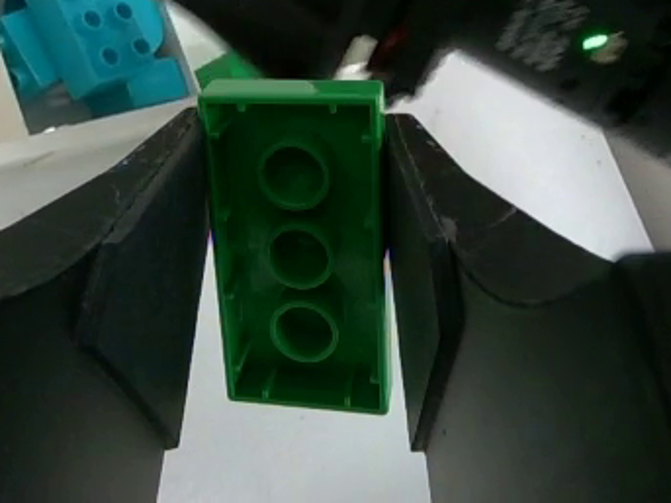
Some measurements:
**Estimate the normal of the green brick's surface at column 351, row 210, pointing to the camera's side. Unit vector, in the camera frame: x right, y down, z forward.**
(-0.21, 0.51, -0.84)

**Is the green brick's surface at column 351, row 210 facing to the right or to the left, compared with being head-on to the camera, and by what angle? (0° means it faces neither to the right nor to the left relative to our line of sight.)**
12 deg left

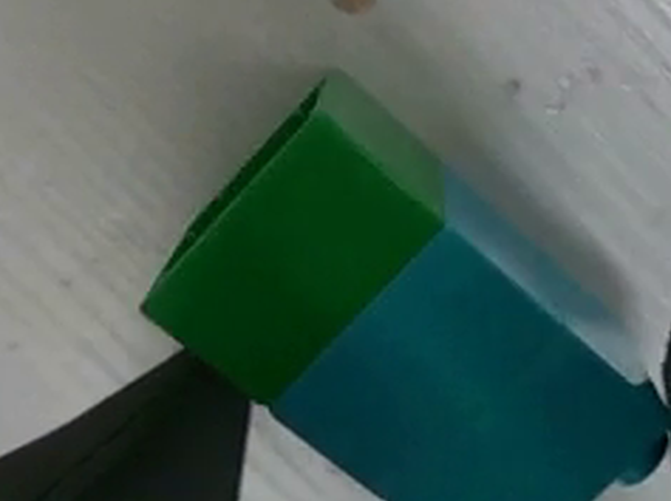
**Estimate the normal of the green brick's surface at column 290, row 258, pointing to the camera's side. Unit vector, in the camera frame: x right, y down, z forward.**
(-0.05, 0.32, -0.95)

